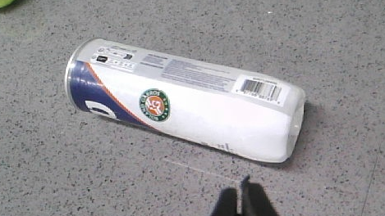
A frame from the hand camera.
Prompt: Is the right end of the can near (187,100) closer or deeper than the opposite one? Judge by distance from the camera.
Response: Closer

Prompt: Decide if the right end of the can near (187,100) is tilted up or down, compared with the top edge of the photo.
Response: Down

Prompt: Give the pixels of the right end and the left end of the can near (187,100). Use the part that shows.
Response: (299,132) and (67,65)

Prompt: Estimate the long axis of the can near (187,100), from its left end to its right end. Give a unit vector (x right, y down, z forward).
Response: x=0.89, y=0.26, z=-0.37

